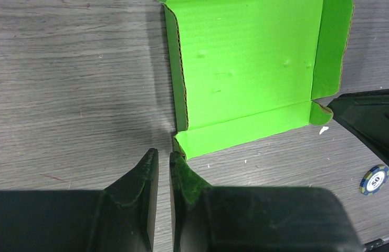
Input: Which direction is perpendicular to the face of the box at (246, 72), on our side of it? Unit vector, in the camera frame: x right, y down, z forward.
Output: [0.41, 0.32, -0.86]
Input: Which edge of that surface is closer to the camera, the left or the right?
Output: left
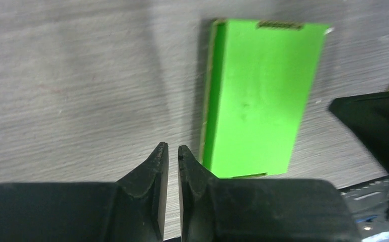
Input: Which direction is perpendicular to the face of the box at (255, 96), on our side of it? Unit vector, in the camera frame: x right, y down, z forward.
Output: [0.28, 0.39, -0.88]
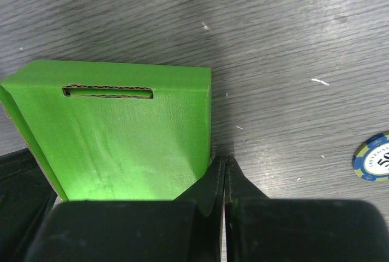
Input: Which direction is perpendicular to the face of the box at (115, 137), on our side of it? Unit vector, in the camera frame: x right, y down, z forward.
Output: [-0.08, 0.57, -0.82]
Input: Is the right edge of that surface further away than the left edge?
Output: no
